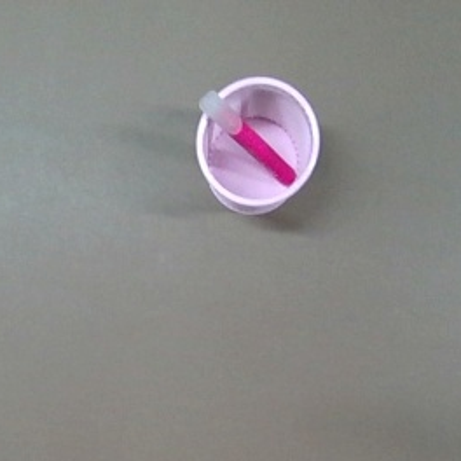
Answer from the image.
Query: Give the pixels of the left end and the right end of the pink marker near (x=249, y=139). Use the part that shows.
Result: (x=204, y=96) and (x=293, y=181)
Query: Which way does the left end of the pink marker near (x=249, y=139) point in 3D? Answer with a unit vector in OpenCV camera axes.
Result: [-0.54, -0.38, -0.75]
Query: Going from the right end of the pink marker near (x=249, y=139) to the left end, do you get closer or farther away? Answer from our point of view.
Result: closer
